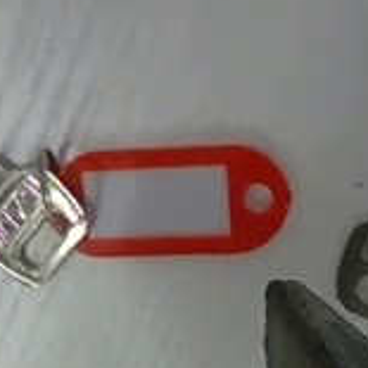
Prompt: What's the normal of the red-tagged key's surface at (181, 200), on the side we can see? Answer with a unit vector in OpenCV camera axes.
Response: [-0.13, 0.15, -0.98]

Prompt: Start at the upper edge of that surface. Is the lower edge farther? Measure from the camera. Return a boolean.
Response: True

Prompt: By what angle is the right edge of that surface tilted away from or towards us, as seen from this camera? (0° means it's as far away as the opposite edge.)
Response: Towards by 8 degrees

